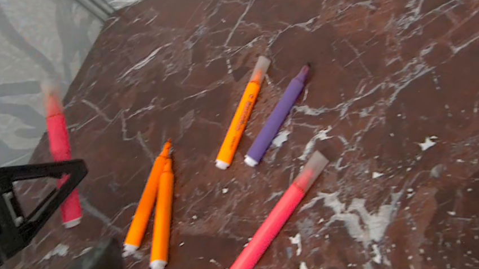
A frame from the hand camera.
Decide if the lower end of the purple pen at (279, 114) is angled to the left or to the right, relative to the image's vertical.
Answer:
Left
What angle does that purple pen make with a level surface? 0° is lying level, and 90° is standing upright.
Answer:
0°
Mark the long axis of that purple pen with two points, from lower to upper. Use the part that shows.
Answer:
(248, 165) and (309, 65)
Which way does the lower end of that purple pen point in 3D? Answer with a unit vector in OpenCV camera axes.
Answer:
x=-0.56, y=0.83, z=-0.04
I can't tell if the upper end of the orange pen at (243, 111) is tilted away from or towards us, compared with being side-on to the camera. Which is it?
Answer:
Away
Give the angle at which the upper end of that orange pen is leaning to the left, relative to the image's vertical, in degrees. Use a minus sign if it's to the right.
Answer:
-22
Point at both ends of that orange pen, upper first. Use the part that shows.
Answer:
(265, 57) and (220, 168)
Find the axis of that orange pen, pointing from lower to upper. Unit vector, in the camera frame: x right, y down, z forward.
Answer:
x=0.37, y=-0.89, z=0.26
